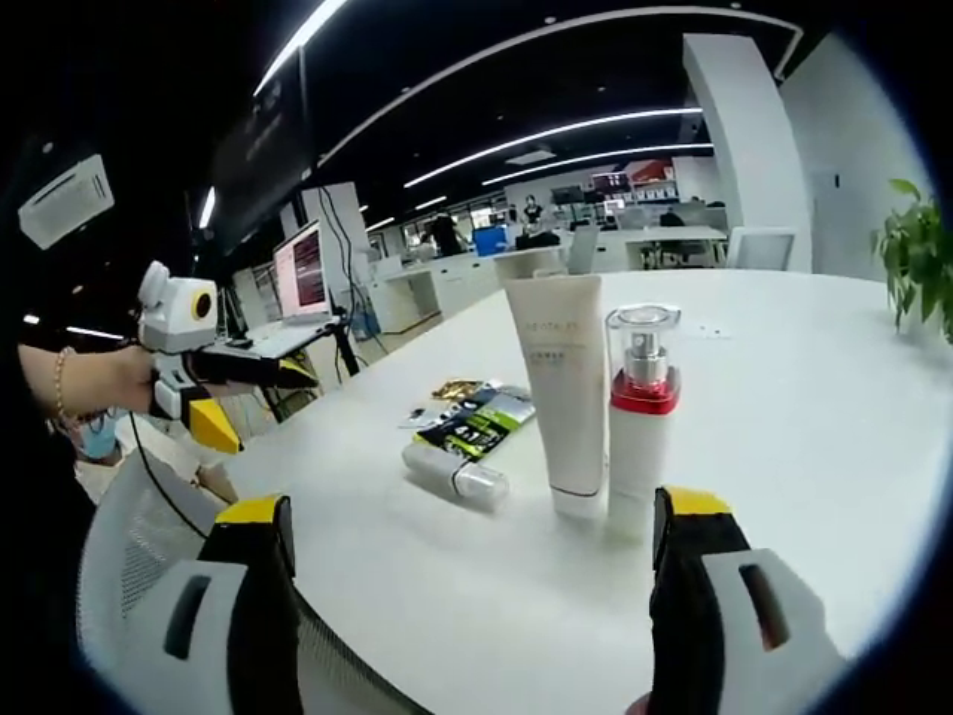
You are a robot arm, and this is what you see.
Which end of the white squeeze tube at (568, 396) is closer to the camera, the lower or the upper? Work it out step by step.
Ends: upper (548, 274); lower (578, 519)
Axis, lower to upper (right, down, forward): [-0.23, -0.92, -0.31]
Result: upper
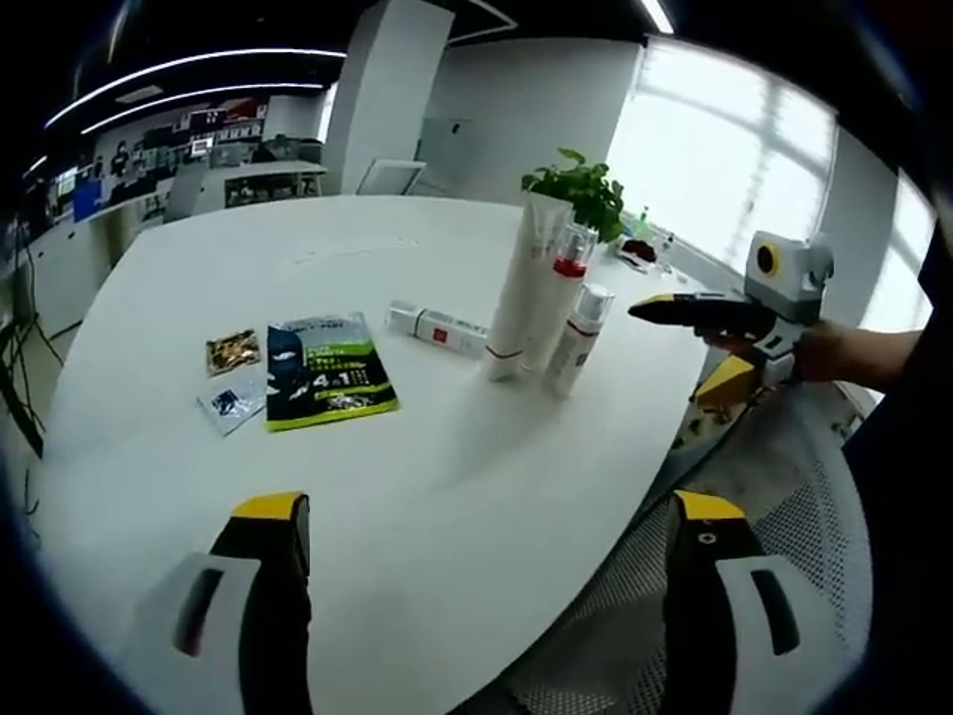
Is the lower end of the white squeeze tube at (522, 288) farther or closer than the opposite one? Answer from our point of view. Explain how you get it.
Ends: lower (494, 380); upper (548, 196)
Axis, upper to lower (right, down, forward): [-0.20, 0.80, 0.57]
Result: farther
